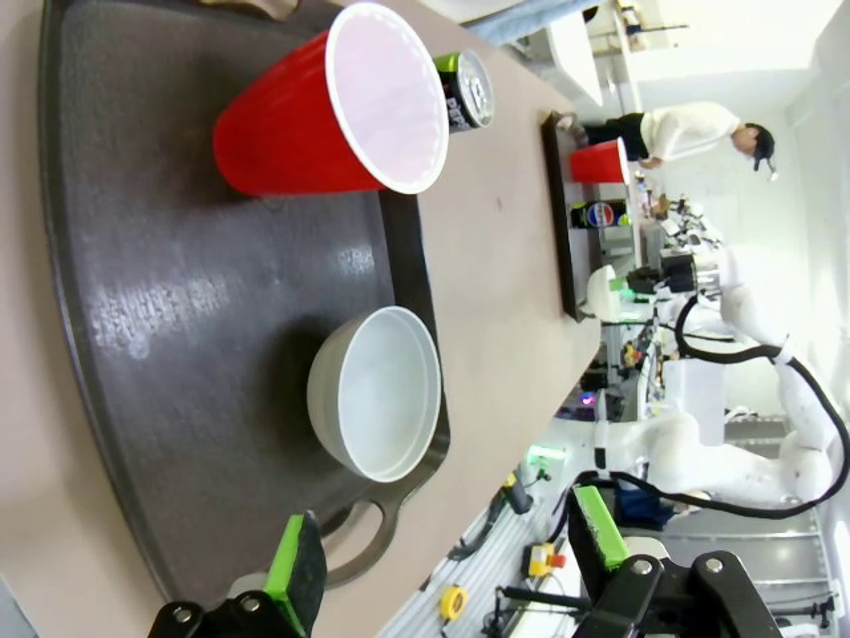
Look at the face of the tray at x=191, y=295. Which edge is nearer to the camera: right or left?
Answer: Left
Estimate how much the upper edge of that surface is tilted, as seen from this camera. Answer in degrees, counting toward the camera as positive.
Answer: -4
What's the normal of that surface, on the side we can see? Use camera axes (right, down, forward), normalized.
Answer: [0.86, -0.02, -0.52]
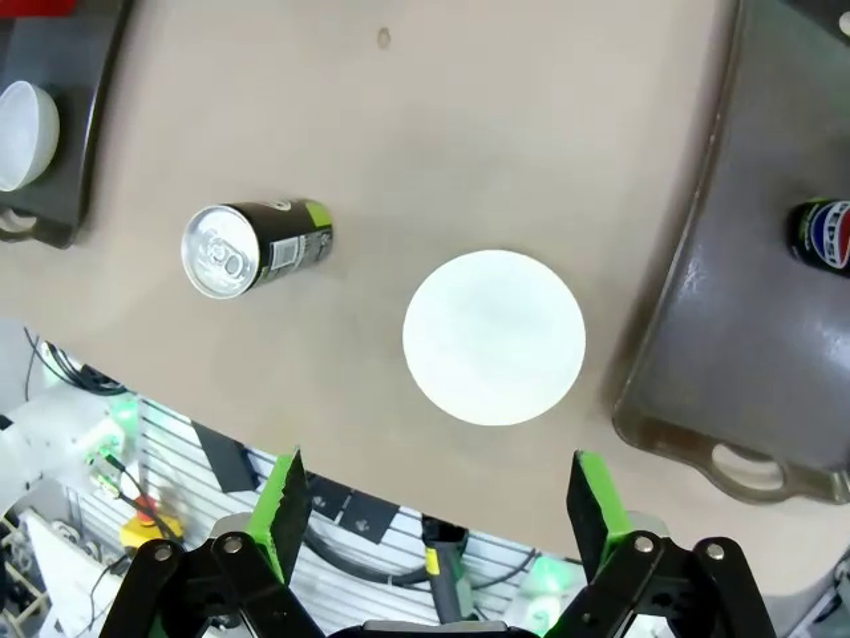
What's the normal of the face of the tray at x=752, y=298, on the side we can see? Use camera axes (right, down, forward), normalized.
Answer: [-0.19, 0.23, -0.95]
